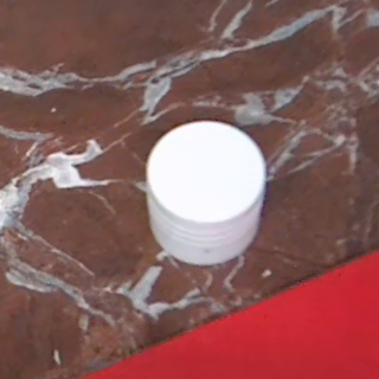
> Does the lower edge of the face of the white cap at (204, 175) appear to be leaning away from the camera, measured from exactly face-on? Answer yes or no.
no
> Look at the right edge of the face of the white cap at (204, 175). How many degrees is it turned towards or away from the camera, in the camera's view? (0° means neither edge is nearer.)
0°
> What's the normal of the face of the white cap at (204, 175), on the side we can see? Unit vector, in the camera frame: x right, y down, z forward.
[-0.01, -0.42, -0.91]
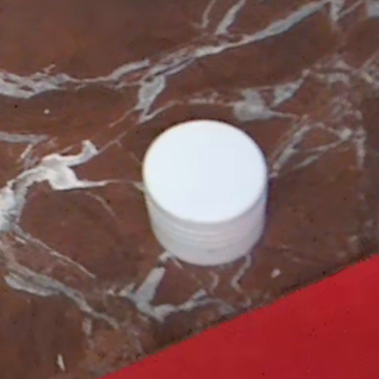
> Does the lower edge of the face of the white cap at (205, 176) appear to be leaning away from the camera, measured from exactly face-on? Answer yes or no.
no
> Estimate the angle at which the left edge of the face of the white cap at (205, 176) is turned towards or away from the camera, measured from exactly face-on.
2° away from the camera
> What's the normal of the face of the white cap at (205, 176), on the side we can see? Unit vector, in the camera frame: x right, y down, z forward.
[-0.05, -0.41, -0.91]
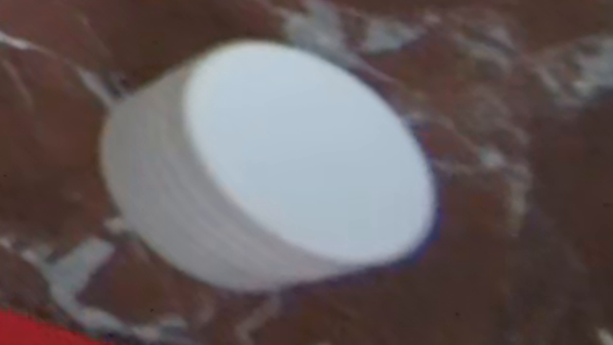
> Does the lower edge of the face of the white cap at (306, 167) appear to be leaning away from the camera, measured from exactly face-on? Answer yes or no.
no
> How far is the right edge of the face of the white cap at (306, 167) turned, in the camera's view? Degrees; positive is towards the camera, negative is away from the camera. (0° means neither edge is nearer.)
-30
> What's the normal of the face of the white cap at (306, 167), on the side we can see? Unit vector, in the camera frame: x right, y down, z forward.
[0.48, -0.25, -0.84]
